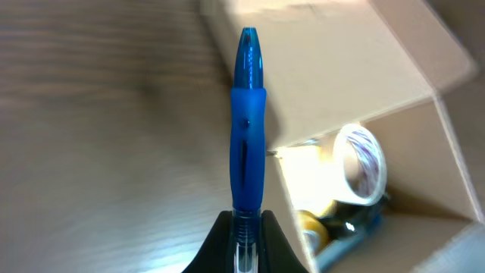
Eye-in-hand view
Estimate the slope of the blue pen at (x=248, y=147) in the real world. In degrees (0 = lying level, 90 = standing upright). 16 degrees
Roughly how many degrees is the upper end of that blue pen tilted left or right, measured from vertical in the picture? 0 degrees
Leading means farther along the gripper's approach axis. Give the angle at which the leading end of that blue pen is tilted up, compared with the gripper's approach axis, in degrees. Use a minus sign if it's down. 74
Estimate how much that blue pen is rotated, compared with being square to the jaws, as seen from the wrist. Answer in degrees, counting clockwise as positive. 0
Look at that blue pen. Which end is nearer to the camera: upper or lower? The upper end
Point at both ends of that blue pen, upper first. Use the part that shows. (x=249, y=27) and (x=247, y=272)
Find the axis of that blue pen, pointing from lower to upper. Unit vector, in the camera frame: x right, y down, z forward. x=0.00, y=-0.99, z=-0.17
